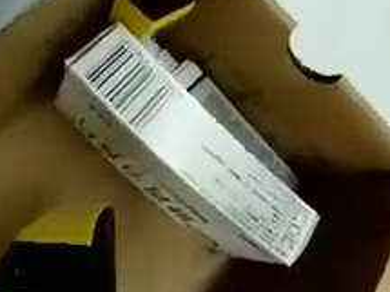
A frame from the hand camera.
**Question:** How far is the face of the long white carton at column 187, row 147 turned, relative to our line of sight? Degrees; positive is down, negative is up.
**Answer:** -7

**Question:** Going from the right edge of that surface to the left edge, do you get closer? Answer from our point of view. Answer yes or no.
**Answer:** Yes.

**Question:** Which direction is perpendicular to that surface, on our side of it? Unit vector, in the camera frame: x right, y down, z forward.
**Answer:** [0.44, -0.12, -0.89]

